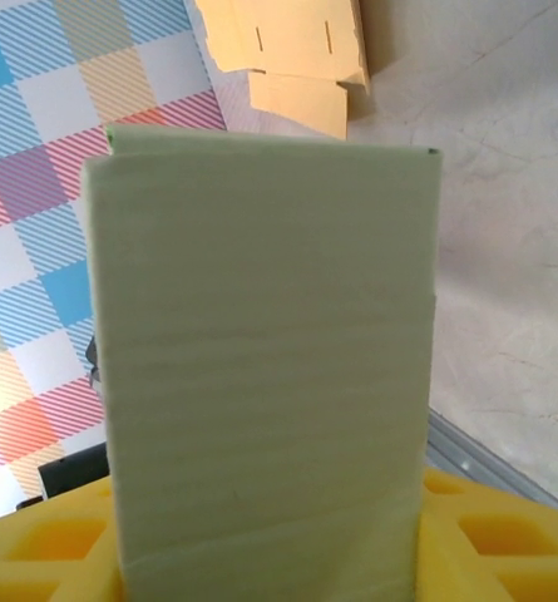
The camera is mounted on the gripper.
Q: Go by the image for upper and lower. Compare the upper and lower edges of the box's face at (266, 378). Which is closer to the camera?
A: The upper edge
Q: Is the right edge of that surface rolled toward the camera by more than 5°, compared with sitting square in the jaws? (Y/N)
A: N
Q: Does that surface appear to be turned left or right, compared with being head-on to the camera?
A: Right
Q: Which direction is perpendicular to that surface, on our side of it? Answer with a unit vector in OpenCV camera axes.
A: (0.28, 0.17, -0.95)
